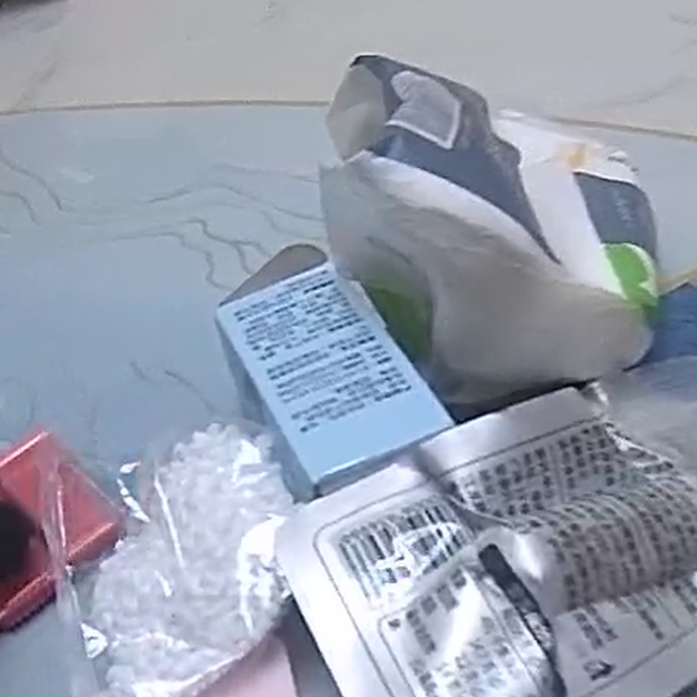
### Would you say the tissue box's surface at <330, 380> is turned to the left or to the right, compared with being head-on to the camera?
Left.

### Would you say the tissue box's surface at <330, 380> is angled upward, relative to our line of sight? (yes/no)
Yes.

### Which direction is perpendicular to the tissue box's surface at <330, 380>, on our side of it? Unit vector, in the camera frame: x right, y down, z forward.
x=-0.20, y=-0.75, z=-0.63

